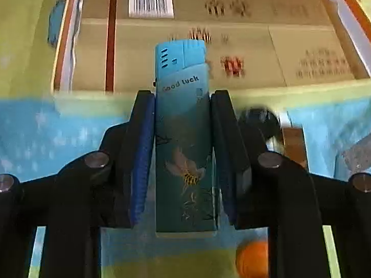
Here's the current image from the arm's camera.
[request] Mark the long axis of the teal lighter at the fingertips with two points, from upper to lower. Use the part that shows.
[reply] x=180, y=40 and x=188, y=233
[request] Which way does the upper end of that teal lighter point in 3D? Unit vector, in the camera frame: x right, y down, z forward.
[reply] [-0.04, -0.98, 0.19]
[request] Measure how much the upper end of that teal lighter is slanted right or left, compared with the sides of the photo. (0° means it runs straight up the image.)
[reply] 2 deg left
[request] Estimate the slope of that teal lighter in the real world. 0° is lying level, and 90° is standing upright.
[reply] 13 deg
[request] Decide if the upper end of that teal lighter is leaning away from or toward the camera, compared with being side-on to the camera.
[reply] away
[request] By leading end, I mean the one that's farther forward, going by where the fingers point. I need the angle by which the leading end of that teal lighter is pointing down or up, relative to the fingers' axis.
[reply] 42 deg up
